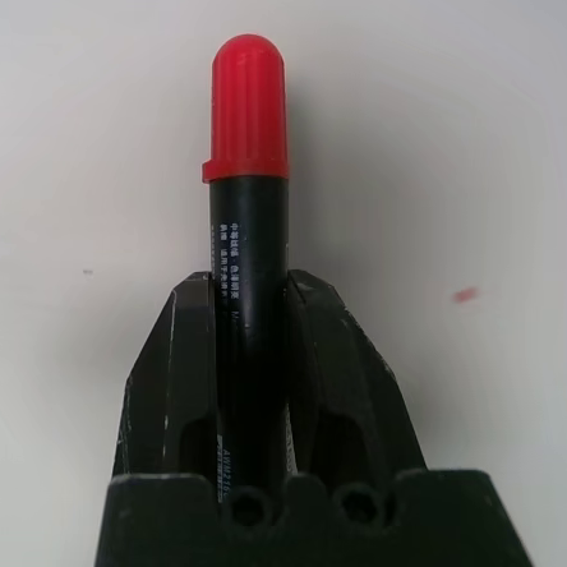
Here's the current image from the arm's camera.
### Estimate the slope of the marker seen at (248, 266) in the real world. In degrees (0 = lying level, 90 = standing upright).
3°.

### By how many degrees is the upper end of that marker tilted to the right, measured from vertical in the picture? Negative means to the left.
-1

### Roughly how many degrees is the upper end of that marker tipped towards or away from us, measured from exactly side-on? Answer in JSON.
{"direction": "away", "degrees": 4}

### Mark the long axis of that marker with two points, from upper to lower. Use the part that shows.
(245, 35) and (250, 500)

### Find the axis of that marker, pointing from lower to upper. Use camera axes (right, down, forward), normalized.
x=-0.01, y=-1.00, z=0.03

